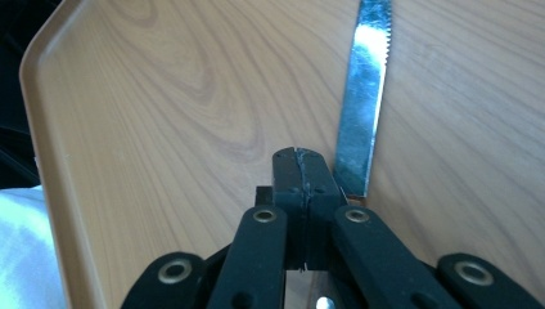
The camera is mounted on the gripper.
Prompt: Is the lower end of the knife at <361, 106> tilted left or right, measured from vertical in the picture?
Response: left

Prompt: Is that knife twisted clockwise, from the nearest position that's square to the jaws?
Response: yes

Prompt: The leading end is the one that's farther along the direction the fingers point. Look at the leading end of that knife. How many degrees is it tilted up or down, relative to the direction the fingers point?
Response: up by 60 degrees

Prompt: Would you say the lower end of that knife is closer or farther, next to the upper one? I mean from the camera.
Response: closer

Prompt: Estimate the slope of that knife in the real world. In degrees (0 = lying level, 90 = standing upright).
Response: 1 degree

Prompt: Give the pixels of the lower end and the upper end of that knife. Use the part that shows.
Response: <346, 200> and <377, 0>

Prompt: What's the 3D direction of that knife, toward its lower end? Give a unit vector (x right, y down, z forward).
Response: x=-0.21, y=0.95, z=-0.22

